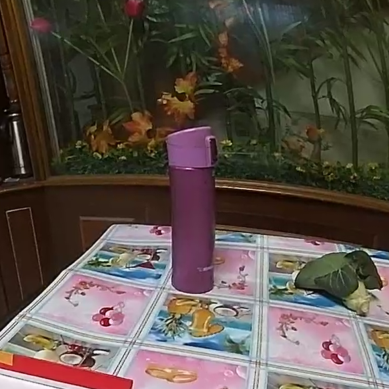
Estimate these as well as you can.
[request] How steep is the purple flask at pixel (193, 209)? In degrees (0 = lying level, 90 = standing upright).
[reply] 88°.
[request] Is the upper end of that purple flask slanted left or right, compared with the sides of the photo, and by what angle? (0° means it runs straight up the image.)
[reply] 0°.
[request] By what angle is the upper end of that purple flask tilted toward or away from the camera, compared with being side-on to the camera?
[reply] Toward the camera by 16°.
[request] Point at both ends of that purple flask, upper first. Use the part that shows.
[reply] (189, 125) and (190, 293)
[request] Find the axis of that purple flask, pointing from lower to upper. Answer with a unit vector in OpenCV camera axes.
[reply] x=0.02, y=-0.97, z=-0.23
